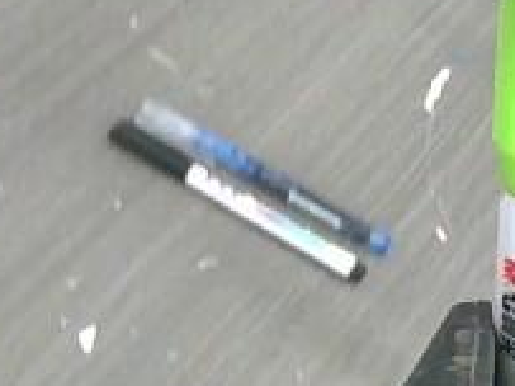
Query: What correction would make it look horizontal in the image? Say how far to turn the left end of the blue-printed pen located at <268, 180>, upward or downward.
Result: turn it down by 30°
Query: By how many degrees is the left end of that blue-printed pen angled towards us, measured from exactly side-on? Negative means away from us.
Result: -3
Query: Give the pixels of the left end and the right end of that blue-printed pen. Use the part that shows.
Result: <141, 105> and <389, 250>
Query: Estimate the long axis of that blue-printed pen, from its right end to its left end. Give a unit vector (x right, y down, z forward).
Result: x=-0.86, y=-0.51, z=0.05
